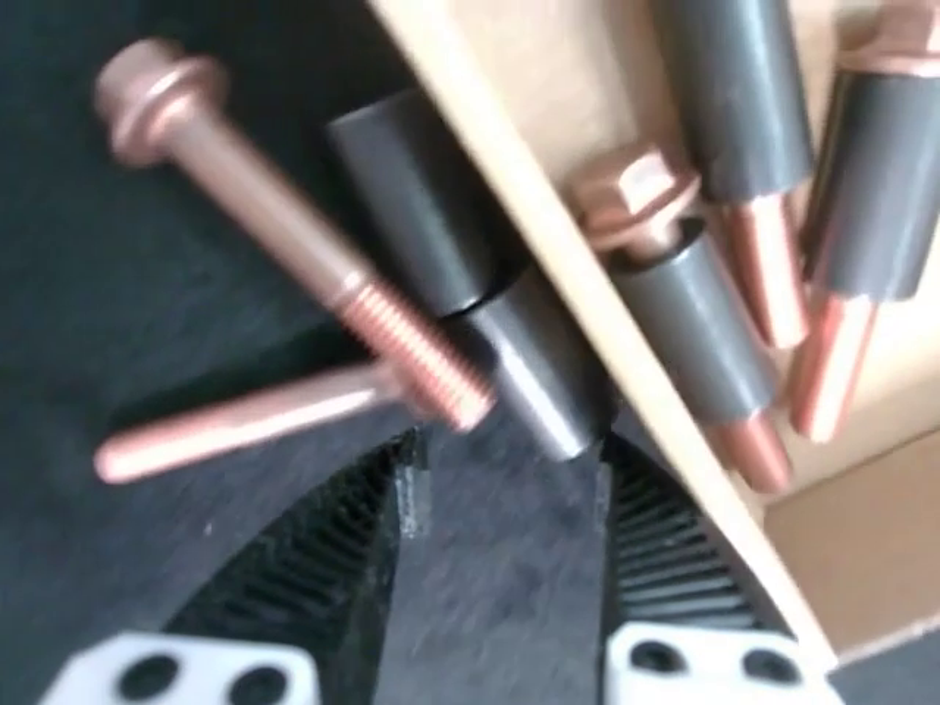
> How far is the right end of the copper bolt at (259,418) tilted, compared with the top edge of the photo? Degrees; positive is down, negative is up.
-17
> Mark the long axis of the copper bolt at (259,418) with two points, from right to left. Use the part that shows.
(400,375) and (96,468)
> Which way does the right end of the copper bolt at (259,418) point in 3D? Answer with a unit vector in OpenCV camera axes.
x=0.95, y=-0.29, z=-0.06
